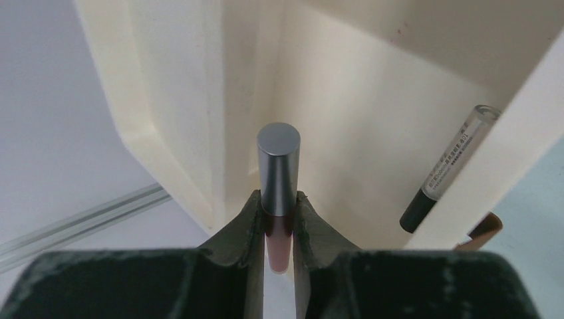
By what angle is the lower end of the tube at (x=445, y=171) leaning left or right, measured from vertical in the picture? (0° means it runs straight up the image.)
left by 35 degrees
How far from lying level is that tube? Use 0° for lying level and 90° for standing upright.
6 degrees
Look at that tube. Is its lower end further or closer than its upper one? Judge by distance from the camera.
further
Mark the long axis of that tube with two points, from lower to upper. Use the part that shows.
(x=404, y=229) and (x=491, y=106)
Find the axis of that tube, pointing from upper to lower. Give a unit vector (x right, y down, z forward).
x=-0.18, y=0.77, z=0.61
